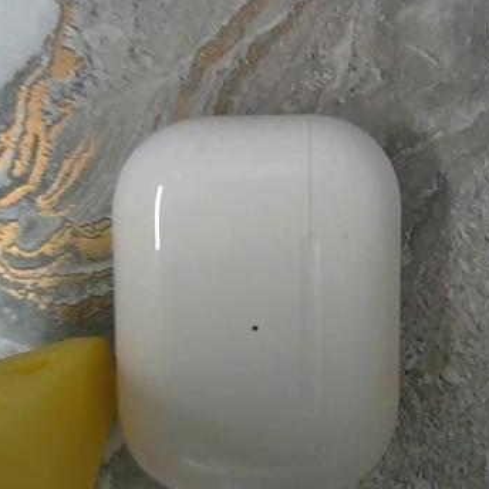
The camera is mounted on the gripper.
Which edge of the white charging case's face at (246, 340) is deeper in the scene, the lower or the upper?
The lower edge.
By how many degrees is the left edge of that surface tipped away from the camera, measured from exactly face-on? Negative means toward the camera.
7
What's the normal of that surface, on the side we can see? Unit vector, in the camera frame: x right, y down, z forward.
[-0.12, 0.22, -0.97]
